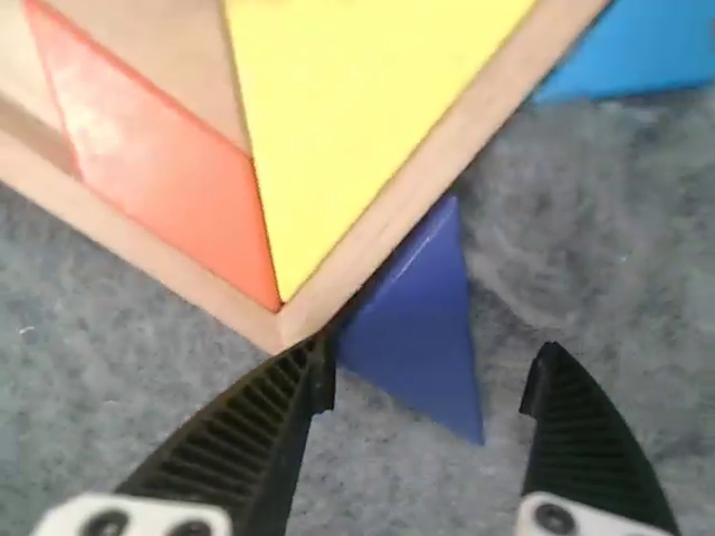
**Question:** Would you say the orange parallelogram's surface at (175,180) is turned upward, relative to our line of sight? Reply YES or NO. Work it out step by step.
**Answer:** Normal (right, down, forward): x=0.02, y=0.35, z=-0.94
Result: NO

